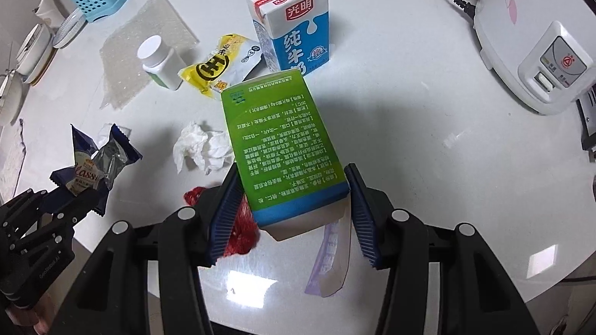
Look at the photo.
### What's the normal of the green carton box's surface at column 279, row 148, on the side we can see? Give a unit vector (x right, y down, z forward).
(0.01, -0.22, -0.98)

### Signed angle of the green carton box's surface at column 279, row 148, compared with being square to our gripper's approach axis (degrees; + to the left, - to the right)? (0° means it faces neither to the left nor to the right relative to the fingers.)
0

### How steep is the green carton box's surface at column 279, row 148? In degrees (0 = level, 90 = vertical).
6 degrees.

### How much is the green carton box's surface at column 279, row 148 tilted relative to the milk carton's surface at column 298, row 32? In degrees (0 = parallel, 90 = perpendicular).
85 degrees.

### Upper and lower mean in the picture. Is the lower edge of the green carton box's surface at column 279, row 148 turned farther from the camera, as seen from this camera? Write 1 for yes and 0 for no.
0

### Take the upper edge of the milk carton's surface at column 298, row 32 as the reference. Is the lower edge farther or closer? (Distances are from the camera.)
Farther.

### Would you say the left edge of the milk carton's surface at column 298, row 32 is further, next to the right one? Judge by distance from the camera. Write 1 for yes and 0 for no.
0

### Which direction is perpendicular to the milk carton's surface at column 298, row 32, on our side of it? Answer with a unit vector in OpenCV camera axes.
(0.56, 0.79, -0.26)

